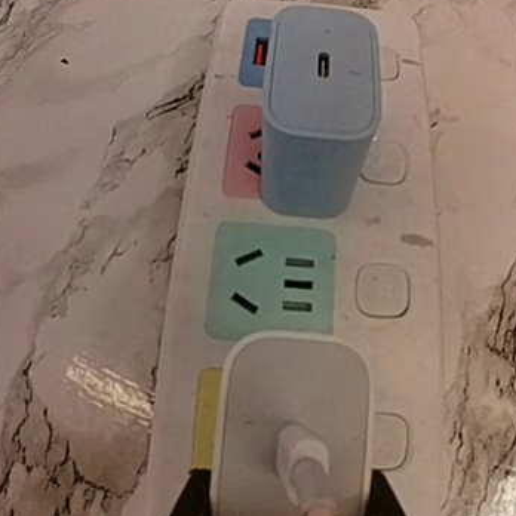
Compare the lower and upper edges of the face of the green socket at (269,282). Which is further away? upper
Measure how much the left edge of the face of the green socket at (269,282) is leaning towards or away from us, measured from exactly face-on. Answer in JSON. {"direction": "none", "degrees": 0}
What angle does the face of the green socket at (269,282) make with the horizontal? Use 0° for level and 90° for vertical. 2 deg
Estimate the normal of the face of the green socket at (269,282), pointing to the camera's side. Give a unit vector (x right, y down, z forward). (-0.03, -0.35, -0.94)
